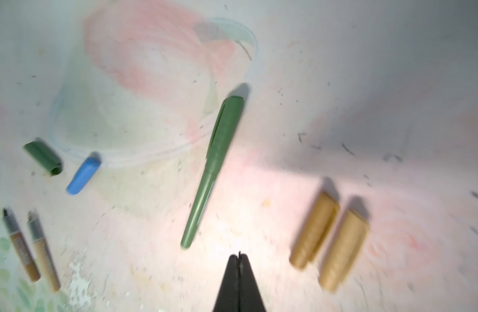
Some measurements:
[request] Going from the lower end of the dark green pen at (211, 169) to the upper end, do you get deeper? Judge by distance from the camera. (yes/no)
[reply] no
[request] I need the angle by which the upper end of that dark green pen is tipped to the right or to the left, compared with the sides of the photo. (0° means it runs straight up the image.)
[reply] to the right by 18 deg
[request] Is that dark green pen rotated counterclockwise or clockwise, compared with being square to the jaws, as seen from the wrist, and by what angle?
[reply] clockwise by 21 deg
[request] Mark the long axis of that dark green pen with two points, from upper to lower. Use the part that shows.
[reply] (235, 94) and (185, 248)
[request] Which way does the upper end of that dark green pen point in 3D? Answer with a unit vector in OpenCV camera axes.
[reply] x=0.35, y=-0.90, z=-0.25
